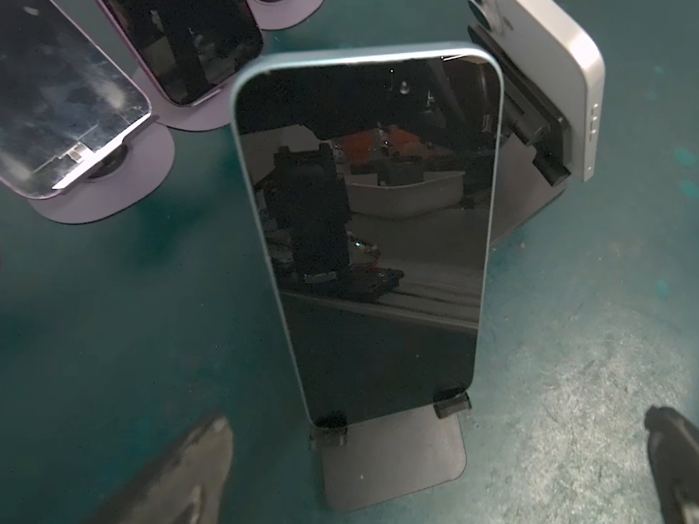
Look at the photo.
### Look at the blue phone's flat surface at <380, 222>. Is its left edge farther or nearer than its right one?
nearer

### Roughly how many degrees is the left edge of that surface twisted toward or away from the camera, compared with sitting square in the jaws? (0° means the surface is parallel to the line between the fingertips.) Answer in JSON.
{"direction": "toward", "degrees": 15}

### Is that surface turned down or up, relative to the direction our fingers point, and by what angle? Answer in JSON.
{"direction": "down", "degrees": 8}

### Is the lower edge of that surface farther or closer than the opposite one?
farther

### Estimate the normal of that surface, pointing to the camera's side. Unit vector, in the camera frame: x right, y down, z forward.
(0.11, 0.66, -0.74)

